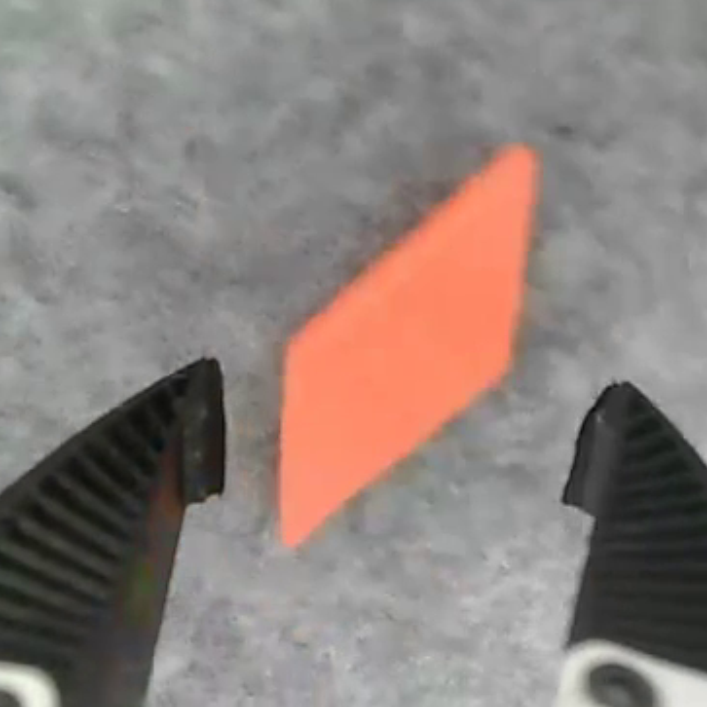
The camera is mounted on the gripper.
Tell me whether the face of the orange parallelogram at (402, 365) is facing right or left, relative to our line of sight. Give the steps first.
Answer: Normal (right, down, forward): (0.15, 0.40, -0.90)
Result: right
